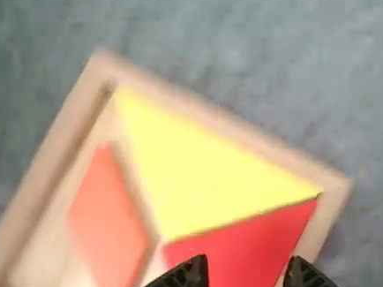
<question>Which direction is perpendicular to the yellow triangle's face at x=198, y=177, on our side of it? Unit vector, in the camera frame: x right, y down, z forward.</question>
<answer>(-0.09, -0.19, -0.98)</answer>
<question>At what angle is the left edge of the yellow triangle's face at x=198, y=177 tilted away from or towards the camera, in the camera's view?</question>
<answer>4° away from the camera</answer>
